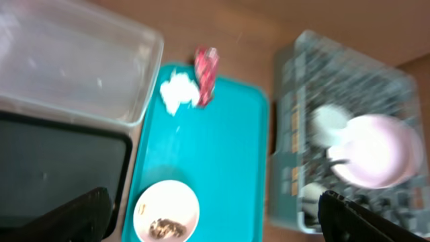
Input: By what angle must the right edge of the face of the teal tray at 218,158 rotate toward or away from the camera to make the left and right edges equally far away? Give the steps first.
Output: Normal (right, down, forward): x=0.39, y=-0.21, z=-0.90
Result: turn it 24° toward the camera
